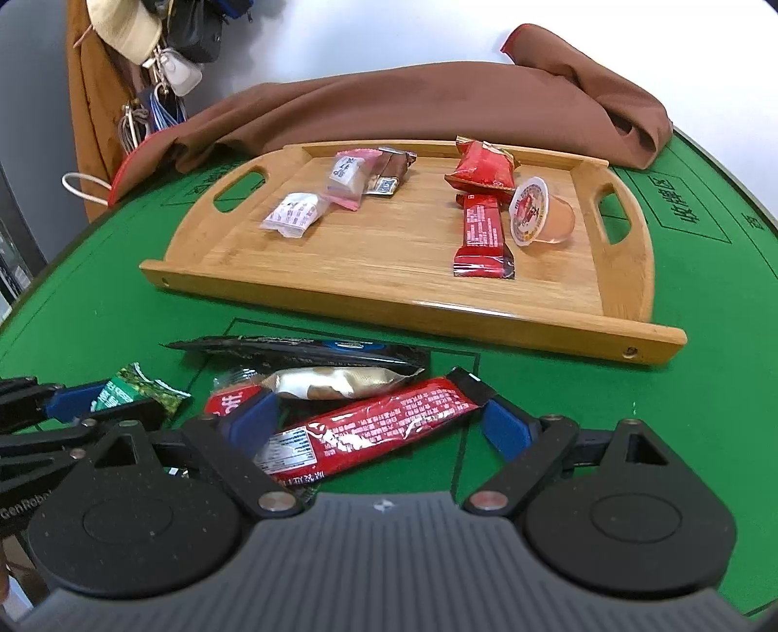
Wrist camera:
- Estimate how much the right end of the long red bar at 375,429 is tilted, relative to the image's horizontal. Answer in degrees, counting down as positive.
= -22
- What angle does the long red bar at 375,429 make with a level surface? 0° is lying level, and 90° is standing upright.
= 3 degrees
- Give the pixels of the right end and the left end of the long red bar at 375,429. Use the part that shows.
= 488,378 and 259,472
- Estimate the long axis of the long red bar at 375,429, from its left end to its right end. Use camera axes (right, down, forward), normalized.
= (0.91, -0.33, 0.26)
